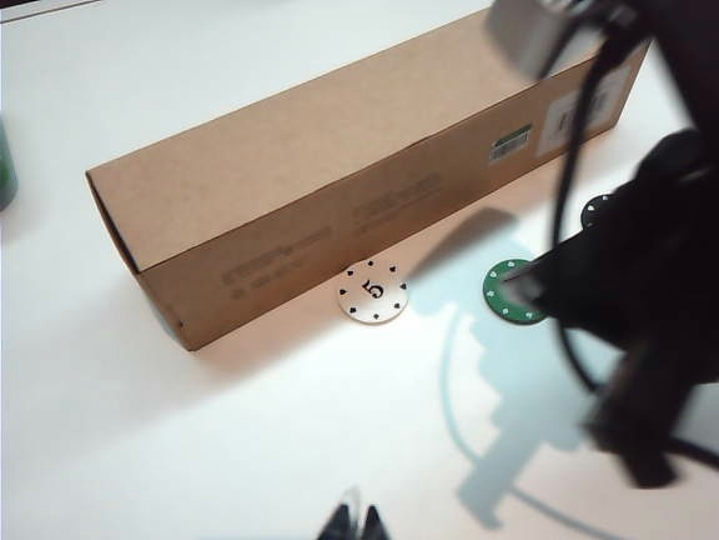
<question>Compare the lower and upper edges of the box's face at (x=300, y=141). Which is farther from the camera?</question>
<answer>upper</answer>
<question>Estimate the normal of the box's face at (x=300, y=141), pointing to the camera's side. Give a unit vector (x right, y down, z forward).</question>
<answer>(-0.05, -0.55, -0.83)</answer>
